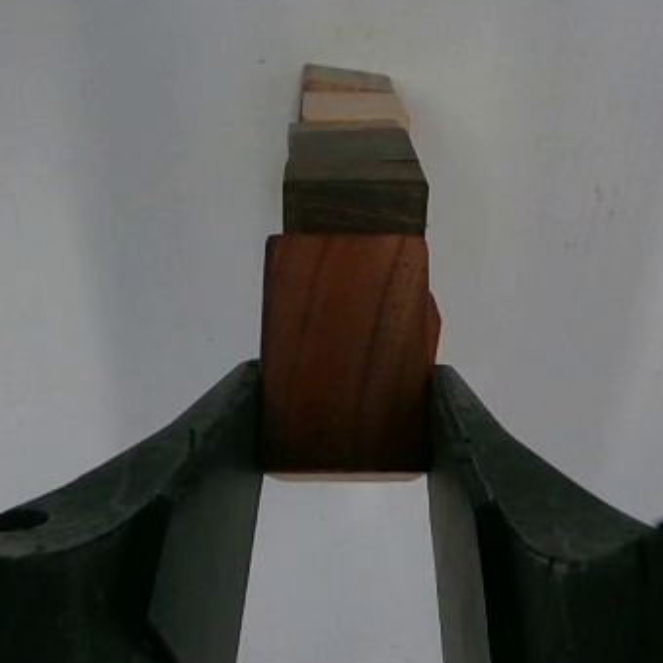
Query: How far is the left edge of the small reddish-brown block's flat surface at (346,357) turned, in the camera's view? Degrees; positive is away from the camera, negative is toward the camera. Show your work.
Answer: Normal (right, down, forward): x=-0.03, y=-0.06, z=-1.00
Result: 1
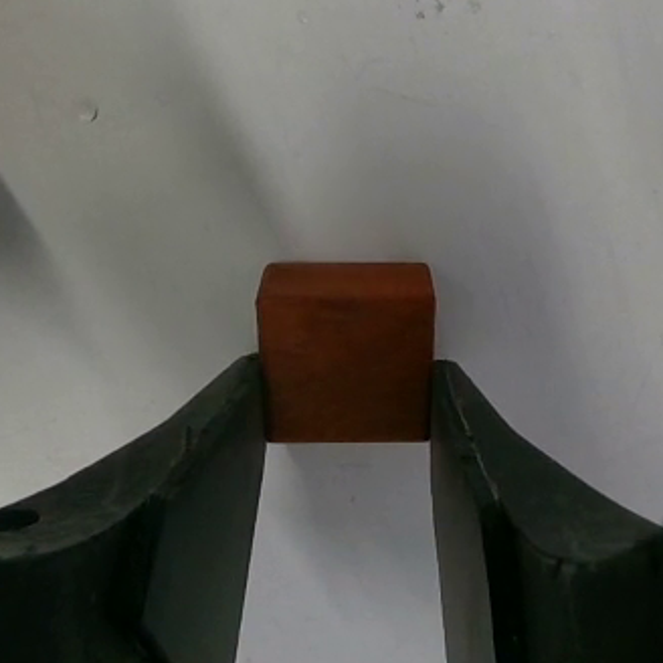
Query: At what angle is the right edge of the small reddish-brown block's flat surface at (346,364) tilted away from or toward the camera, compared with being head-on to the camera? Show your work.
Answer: Normal (right, down, forward): x=-0.03, y=0.45, z=-0.89
Result: Toward by 1°
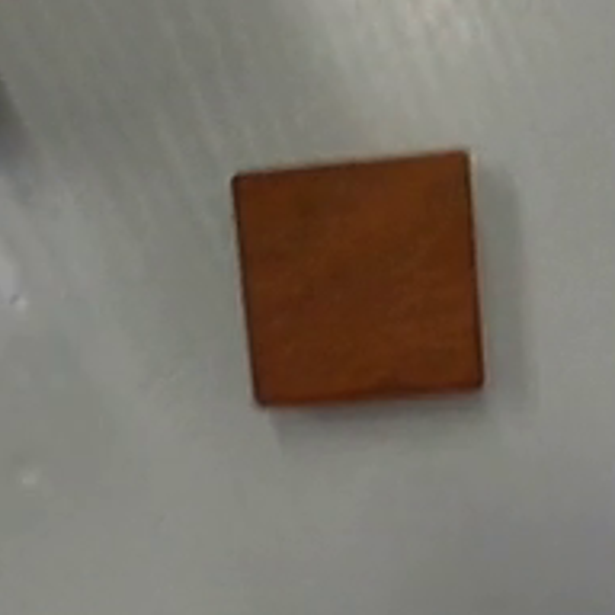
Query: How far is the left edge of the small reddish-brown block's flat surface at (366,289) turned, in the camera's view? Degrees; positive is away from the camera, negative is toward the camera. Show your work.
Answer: Normal (right, down, forward): x=-0.10, y=0.06, z=-0.99
Result: 3
